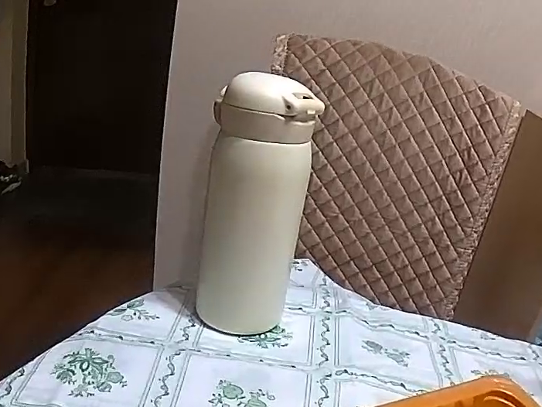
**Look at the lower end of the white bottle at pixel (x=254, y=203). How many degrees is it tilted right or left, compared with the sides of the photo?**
8° left

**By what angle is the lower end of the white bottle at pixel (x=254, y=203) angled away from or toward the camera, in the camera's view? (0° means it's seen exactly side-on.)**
22° away from the camera

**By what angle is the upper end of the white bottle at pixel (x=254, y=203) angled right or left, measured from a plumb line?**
1° left

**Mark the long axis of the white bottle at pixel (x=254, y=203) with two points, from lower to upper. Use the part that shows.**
(x=237, y=334) and (x=273, y=73)

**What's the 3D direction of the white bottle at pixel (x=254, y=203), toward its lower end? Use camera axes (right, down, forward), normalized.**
[-0.13, 0.93, 0.35]

